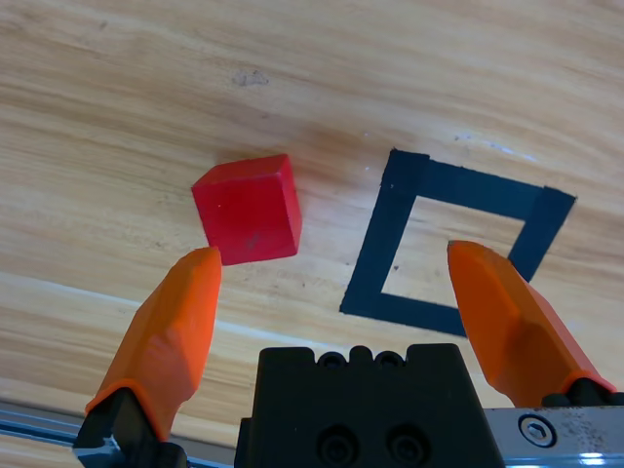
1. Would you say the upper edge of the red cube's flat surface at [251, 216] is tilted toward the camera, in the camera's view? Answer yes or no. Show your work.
Normal (right, down, forward): [-0.02, 0.42, -0.91]
Result: yes
